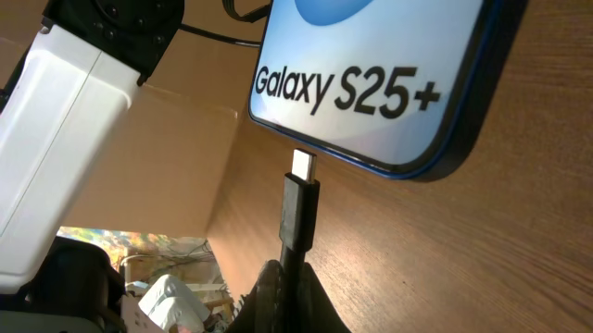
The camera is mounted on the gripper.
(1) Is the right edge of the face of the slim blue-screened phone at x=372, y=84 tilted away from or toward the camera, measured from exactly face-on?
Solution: toward
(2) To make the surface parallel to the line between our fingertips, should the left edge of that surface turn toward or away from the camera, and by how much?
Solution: turn it 53 deg toward the camera
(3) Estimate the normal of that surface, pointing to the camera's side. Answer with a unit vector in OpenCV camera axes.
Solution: x=-0.80, y=-0.11, z=-0.59
